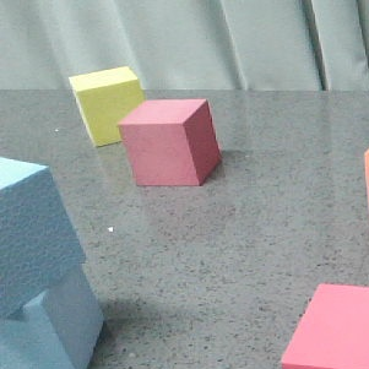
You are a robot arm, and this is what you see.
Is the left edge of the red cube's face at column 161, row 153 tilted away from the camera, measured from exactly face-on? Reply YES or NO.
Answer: YES
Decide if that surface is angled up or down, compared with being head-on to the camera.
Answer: Down.
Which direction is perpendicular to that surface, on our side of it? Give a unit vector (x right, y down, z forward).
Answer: [-0.37, 0.47, -0.81]
